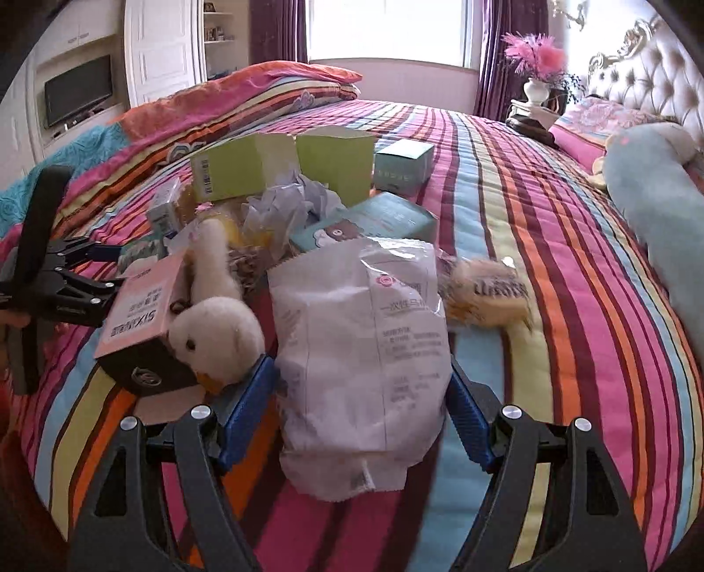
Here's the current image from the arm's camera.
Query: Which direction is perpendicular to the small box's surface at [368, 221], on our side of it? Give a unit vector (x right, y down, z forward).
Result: (0.04, -0.67, -0.74)
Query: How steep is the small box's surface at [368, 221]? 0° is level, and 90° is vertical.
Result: 3°
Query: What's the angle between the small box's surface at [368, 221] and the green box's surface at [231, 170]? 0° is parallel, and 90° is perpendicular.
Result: 74°
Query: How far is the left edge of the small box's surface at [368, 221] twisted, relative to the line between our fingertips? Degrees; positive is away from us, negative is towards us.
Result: -3
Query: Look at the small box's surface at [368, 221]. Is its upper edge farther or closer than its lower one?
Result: farther
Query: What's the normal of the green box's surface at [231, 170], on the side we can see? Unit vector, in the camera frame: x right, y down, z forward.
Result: (-0.26, 0.49, -0.83)
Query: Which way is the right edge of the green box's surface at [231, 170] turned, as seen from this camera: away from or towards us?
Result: towards
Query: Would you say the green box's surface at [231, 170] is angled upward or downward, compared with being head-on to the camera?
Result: down
